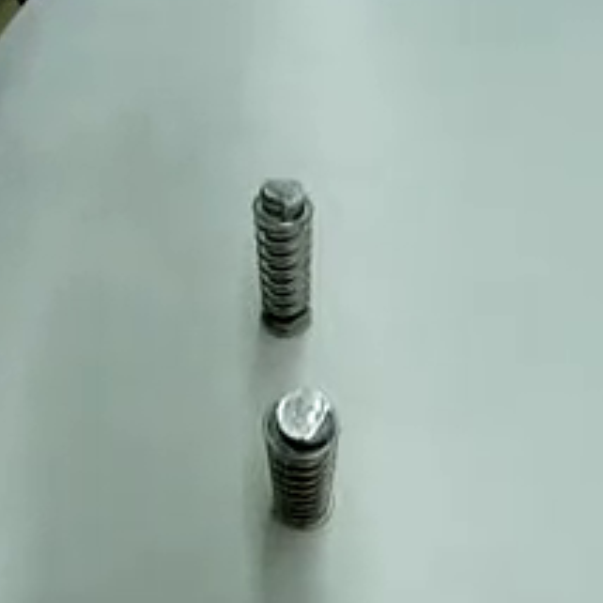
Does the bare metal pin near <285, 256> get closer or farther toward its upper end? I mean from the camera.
Closer.
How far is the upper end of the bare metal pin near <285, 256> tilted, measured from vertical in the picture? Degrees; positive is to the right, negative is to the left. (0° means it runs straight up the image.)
-2
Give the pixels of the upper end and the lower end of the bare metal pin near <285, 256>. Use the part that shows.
<283, 178> and <287, 334>
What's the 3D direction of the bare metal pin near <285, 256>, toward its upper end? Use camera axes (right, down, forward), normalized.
(0.00, -0.60, -0.80)
